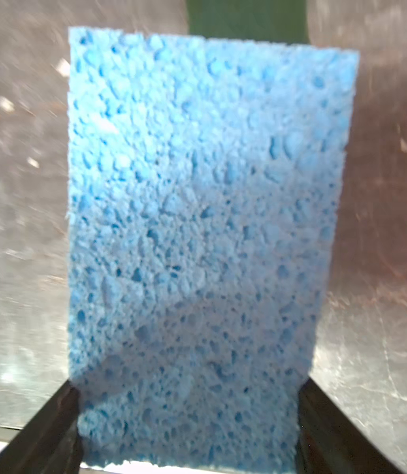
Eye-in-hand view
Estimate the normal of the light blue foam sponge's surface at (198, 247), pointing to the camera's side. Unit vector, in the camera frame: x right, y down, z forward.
x=0.07, y=0.13, z=-0.99
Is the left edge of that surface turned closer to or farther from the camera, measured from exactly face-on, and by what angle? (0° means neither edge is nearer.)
3° closer to the camera
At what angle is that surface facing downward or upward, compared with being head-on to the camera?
9° downward
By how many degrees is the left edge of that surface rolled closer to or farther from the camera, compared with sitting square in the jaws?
1° farther from the camera
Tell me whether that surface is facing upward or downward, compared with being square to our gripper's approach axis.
upward
